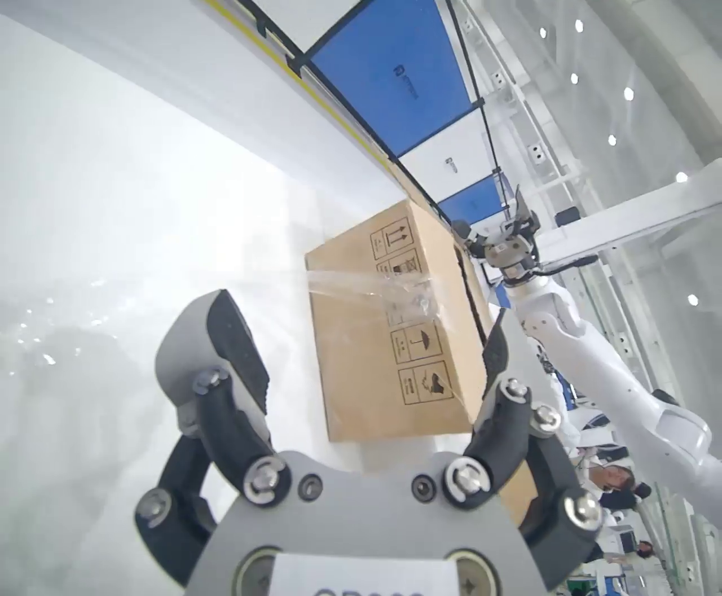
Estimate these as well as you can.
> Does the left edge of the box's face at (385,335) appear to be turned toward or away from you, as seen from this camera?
away from me
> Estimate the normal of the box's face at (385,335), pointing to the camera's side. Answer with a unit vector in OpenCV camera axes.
(-0.57, -0.17, -0.80)
